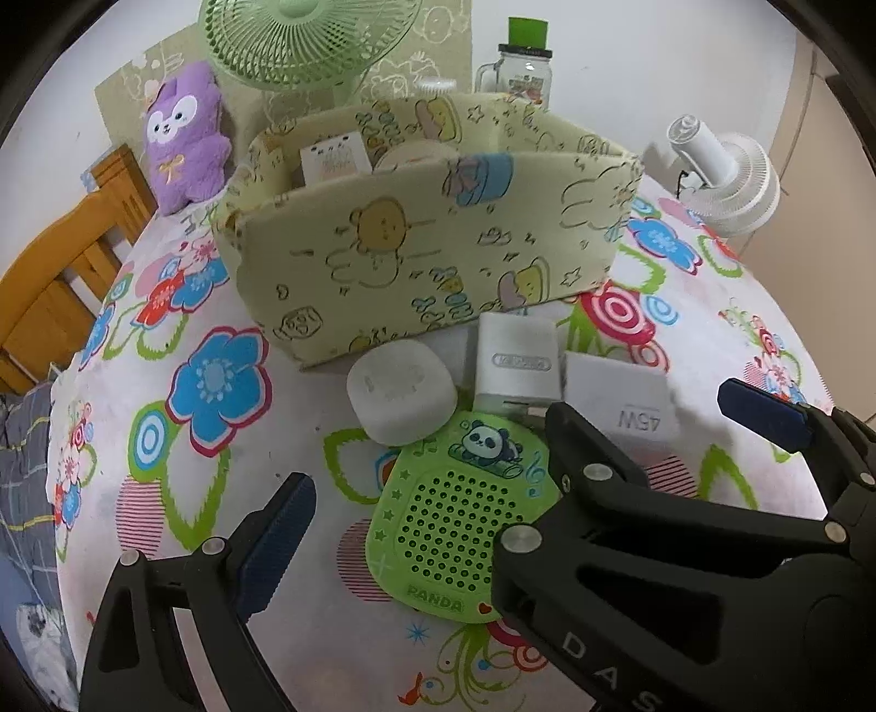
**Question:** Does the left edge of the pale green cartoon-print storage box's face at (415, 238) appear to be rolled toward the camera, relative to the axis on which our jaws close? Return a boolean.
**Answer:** True

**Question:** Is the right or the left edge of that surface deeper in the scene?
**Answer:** The right edge

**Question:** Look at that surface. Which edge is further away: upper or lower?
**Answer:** The lower edge

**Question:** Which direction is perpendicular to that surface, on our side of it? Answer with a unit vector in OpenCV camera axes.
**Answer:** [0.31, 0.79, -0.53]

